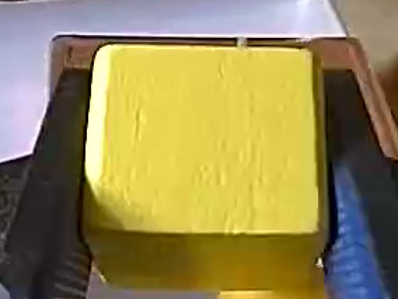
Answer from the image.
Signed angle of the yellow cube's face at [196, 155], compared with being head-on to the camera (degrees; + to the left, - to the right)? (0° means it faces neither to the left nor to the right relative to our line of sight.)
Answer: 0
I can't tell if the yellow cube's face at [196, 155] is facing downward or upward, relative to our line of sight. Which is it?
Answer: upward
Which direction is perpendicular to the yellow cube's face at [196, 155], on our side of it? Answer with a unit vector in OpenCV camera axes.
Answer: [0.00, -0.38, -0.93]
